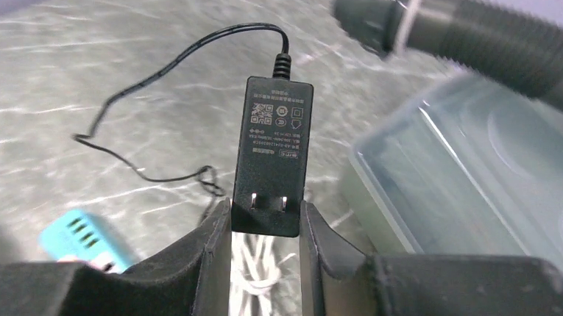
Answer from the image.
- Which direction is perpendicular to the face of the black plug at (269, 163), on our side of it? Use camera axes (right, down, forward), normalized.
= (0.04, -0.14, -0.99)
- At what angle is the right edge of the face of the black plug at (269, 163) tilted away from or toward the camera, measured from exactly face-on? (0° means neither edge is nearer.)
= 0°.
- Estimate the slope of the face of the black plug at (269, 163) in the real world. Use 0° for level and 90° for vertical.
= 14°.
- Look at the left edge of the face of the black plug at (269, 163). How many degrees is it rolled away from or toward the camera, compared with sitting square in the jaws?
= 3° toward.
